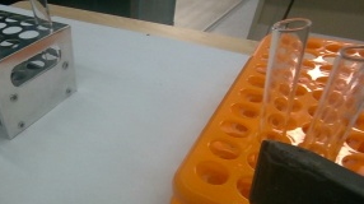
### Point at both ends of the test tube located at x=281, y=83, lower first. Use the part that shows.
x=273, y=142 and x=291, y=19

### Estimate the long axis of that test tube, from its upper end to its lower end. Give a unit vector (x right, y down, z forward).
[0.15, 0.73, 0.66]

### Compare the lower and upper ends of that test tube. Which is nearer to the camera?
upper

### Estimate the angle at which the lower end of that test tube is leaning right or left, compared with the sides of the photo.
left by 8°

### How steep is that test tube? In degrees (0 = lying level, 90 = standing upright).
72°

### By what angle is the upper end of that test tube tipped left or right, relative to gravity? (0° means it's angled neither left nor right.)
left by 12°

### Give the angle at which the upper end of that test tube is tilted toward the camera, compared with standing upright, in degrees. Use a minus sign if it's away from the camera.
14

